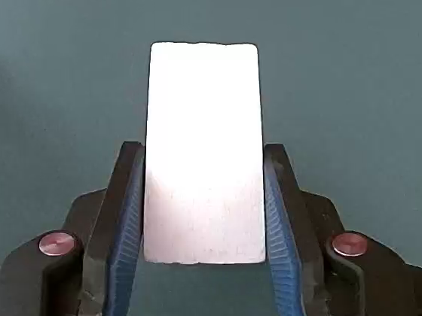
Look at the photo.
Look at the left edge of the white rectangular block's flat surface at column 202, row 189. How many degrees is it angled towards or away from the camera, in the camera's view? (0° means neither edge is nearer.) Towards by 1°
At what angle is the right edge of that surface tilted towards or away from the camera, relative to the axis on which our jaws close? 0°
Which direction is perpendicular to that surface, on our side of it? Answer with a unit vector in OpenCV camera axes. [0.03, -0.15, -0.99]
